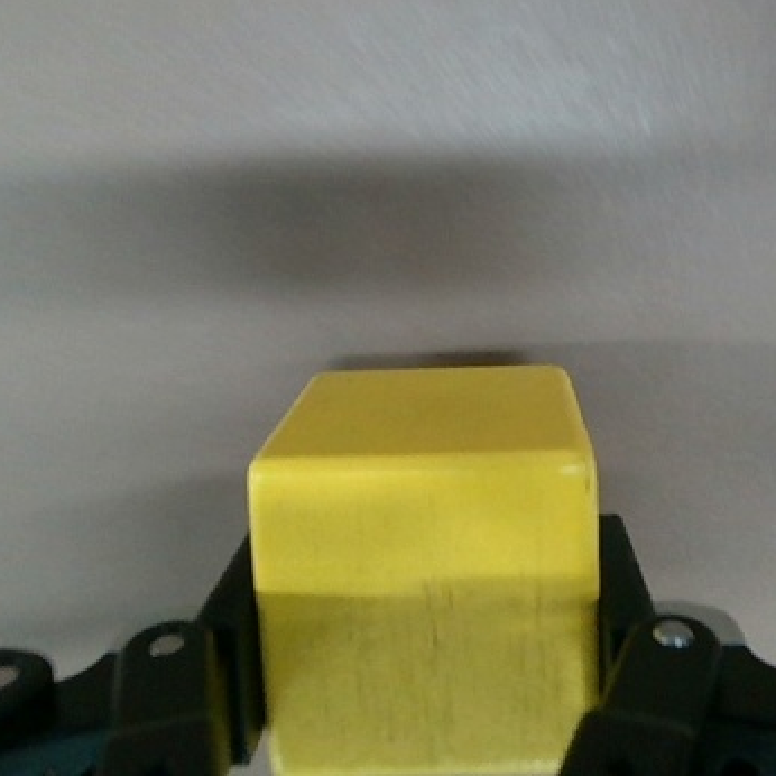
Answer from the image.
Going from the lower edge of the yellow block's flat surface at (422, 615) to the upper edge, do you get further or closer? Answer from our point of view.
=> closer
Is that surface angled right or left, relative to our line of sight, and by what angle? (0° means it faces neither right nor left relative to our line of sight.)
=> left by 5°
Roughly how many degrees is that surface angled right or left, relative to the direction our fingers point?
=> 0°
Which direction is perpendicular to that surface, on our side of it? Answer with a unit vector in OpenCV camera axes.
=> [-0.11, 0.23, -0.97]
